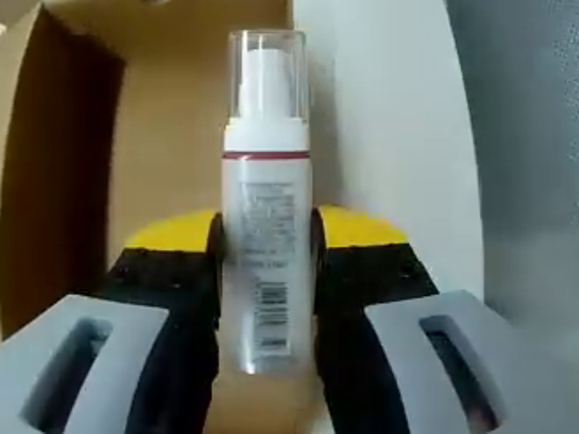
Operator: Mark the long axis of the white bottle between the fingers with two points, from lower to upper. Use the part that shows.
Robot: (266, 373) and (268, 32)
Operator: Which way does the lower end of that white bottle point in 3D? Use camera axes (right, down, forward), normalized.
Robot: (0.00, 1.00, 0.05)
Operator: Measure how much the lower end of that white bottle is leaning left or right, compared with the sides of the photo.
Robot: 0 deg
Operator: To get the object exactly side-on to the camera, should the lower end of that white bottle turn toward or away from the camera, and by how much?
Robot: turn it 1 deg toward the camera
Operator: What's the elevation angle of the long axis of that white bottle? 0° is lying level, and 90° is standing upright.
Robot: 4 deg
